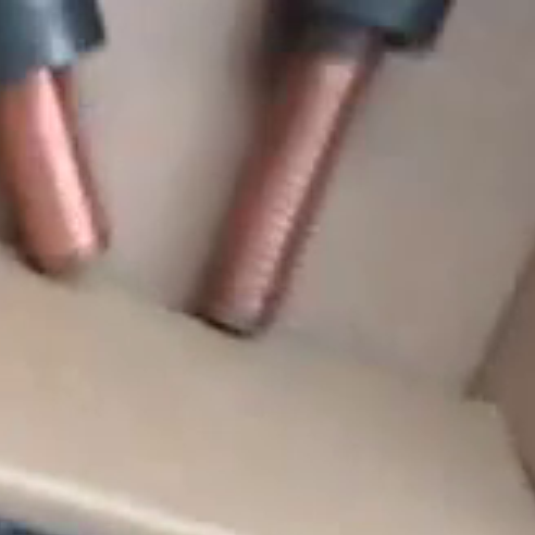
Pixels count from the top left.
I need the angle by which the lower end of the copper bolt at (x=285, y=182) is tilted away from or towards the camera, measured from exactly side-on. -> 0 degrees.
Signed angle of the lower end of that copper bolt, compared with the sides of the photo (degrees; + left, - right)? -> 20
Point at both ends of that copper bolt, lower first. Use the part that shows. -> (x=230, y=332) and (x=343, y=20)
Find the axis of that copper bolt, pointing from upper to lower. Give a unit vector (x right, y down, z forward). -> x=-0.31, y=0.95, z=0.05
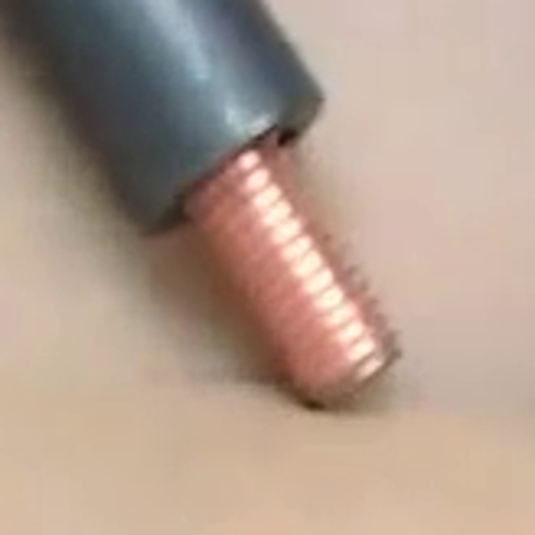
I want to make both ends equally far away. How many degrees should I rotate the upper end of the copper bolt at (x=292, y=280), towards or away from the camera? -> Turn it 5 degrees away from the camera.
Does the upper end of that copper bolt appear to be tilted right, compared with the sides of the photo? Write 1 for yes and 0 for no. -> 0
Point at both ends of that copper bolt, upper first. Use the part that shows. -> (x=216, y=167) and (x=367, y=391)
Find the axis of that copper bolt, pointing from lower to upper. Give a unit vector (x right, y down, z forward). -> x=-0.57, y=-0.82, z=-0.08
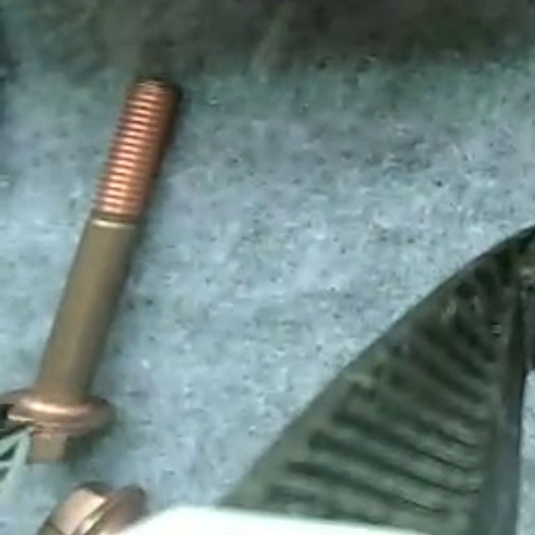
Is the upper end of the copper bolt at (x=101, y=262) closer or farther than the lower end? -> Closer.
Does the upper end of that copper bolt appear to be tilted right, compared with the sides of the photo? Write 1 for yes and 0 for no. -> 1
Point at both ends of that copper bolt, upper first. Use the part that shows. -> (x=159, y=81) and (x=42, y=461)
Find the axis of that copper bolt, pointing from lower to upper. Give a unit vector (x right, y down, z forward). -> x=0.23, y=-0.96, z=-0.14
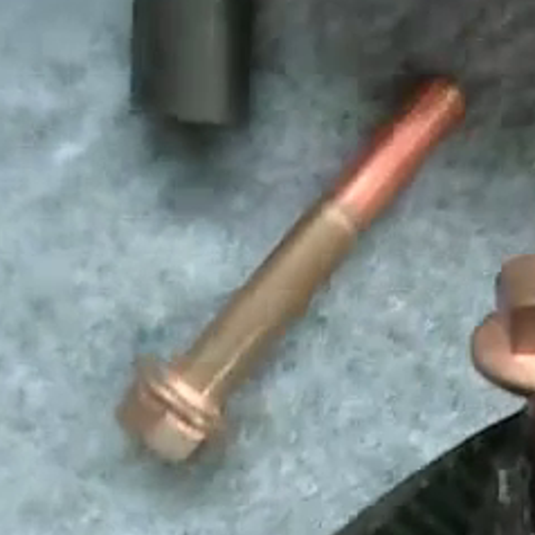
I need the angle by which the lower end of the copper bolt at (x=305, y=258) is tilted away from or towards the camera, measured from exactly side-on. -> 0 degrees.
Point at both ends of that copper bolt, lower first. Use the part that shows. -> (x=144, y=446) and (x=454, y=85)
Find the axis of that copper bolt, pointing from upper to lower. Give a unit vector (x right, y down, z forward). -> x=-0.63, y=0.77, z=0.03
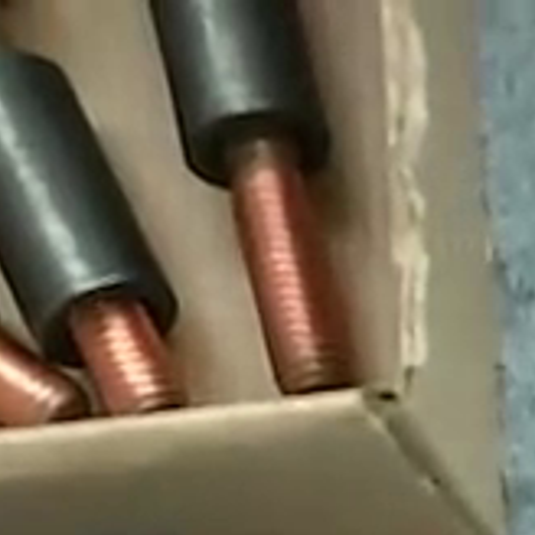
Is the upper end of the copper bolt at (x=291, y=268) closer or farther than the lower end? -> Farther.
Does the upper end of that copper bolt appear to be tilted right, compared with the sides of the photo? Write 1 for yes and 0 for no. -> 0
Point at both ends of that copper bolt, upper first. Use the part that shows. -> (x=256, y=137) and (x=324, y=391)
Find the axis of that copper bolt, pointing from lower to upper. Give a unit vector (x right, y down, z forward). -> x=-0.20, y=-0.88, z=0.43
